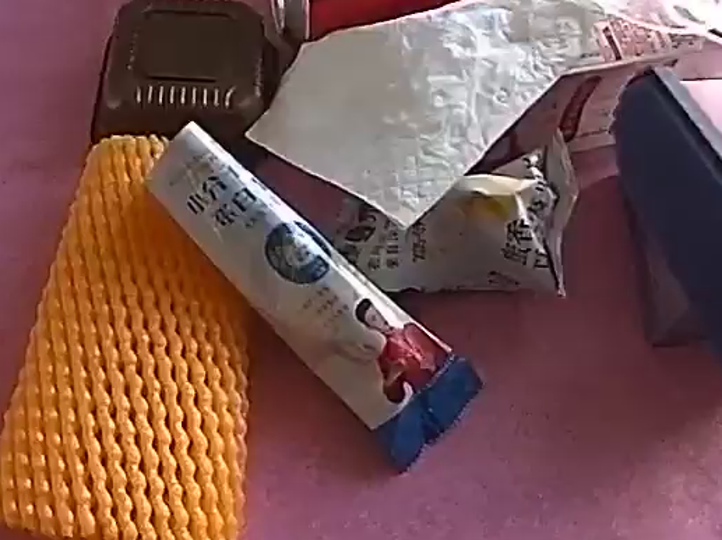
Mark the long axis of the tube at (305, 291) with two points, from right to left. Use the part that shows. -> (454, 427) and (163, 145)
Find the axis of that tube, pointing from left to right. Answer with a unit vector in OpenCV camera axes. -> (0.70, 0.70, 0.14)
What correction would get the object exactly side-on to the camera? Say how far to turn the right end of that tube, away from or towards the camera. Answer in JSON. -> {"turn": "towards", "degrees": 7}
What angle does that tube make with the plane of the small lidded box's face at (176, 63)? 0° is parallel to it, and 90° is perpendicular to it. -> 22°
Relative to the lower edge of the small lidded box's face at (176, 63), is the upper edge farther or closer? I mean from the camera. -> farther
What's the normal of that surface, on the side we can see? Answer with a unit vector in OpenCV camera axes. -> (0.09, -0.45, -0.89)
